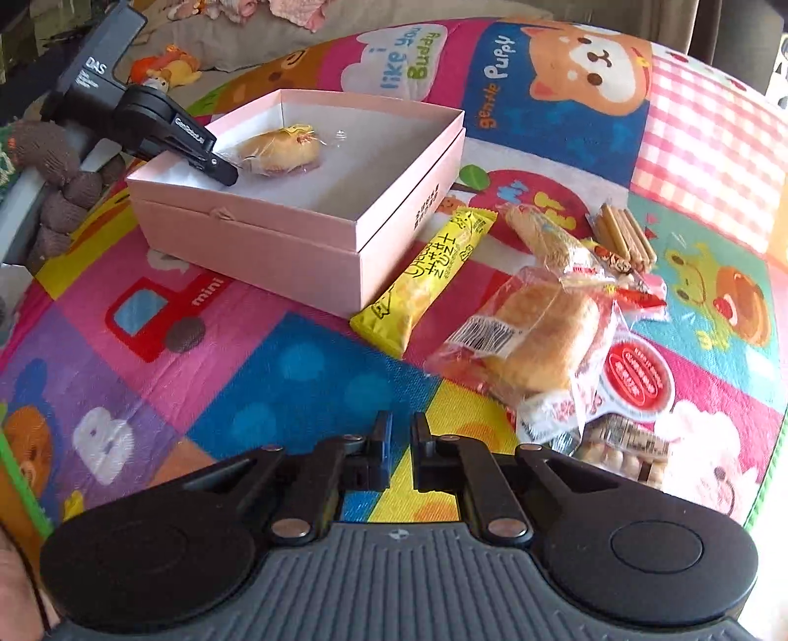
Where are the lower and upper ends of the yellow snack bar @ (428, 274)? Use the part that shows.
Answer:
(372, 345) and (486, 204)
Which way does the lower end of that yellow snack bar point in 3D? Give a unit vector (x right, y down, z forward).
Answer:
x=-0.54, y=0.67, z=-0.51
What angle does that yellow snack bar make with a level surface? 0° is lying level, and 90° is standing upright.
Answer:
3°
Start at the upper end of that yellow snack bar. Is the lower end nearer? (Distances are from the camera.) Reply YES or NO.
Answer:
YES
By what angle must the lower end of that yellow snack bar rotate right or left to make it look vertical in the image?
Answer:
turn it 39° right
